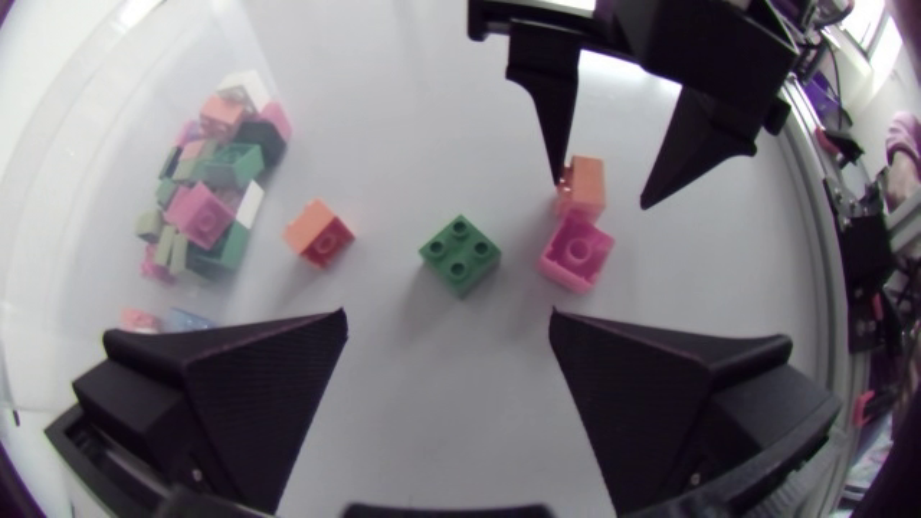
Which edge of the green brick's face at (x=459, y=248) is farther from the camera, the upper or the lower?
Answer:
upper
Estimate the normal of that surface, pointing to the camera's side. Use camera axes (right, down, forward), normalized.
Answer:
[-0.05, -0.35, -0.94]
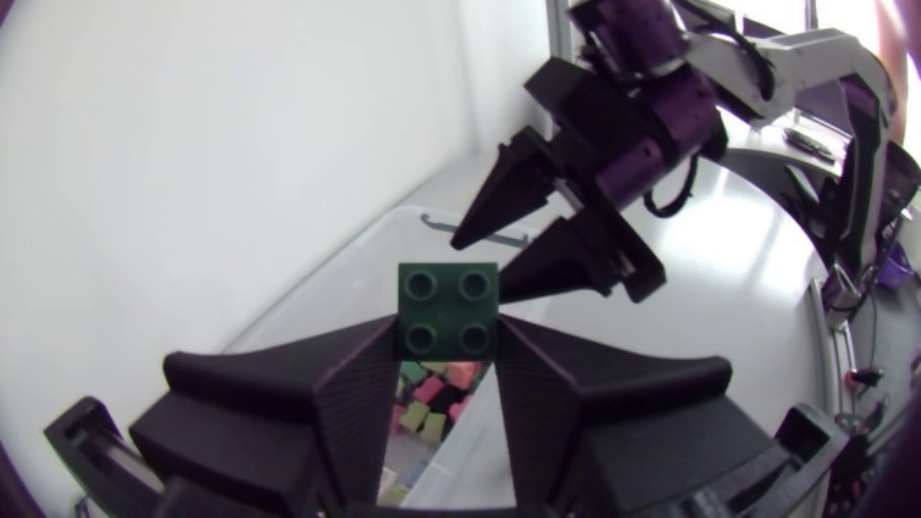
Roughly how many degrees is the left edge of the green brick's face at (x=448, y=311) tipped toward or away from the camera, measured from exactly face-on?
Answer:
toward by 2 degrees
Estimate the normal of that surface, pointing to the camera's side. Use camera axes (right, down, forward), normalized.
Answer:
[0.08, -0.08, -0.99]
